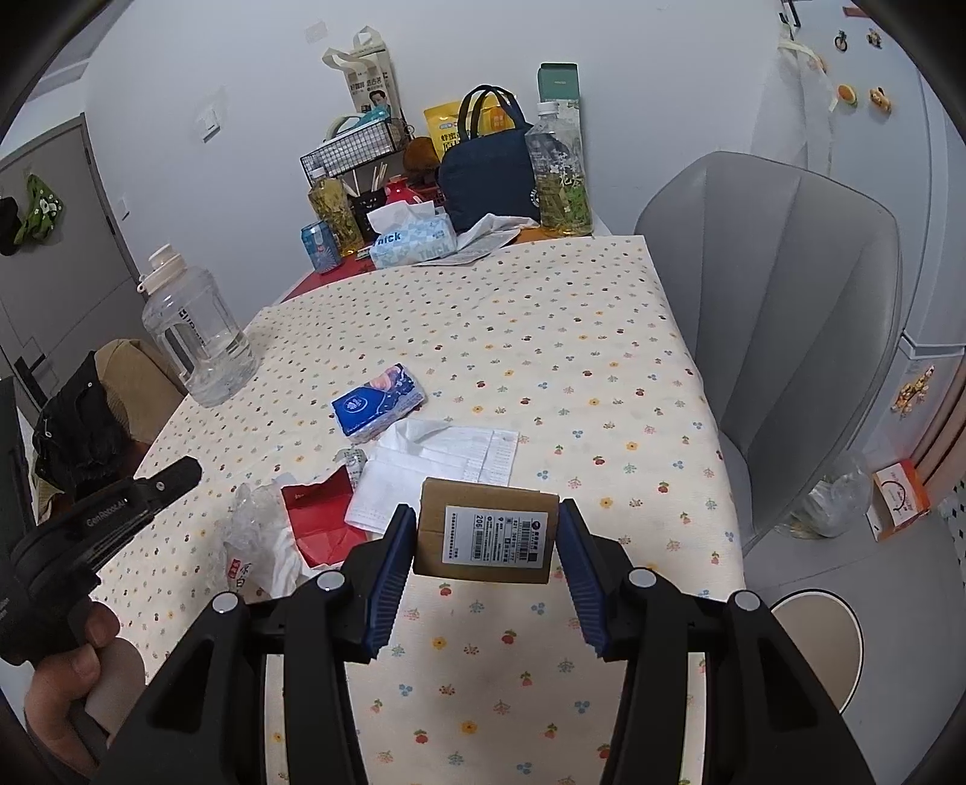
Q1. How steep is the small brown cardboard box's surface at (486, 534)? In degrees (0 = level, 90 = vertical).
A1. 38 degrees.

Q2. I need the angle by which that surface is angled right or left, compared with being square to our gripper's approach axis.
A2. 10 degrees right.

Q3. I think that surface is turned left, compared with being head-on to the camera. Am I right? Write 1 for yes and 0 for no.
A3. 0

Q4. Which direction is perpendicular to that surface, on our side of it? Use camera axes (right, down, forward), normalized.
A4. x=0.15, y=-0.30, z=-0.94

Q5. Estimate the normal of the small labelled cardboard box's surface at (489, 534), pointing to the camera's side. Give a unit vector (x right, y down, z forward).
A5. x=0.15, y=-0.30, z=-0.94

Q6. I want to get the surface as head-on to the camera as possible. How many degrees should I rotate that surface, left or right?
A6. Turn it 10 degrees left.

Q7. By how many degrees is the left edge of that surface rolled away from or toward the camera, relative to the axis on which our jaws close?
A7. 9 degrees toward.

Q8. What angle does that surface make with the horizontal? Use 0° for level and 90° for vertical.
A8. 38 degrees.

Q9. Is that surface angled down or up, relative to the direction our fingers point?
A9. Up.

